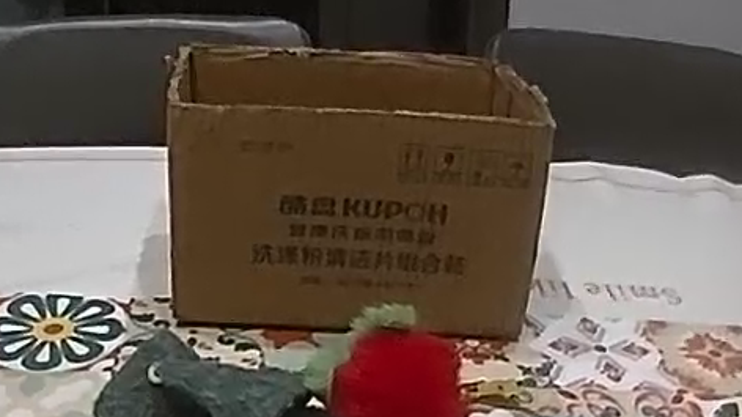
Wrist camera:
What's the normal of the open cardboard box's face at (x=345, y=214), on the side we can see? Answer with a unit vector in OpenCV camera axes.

x=0.07, y=0.41, z=-0.91

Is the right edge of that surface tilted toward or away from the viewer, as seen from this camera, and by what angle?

3 degrees away

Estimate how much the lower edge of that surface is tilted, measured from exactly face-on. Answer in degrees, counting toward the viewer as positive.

-25

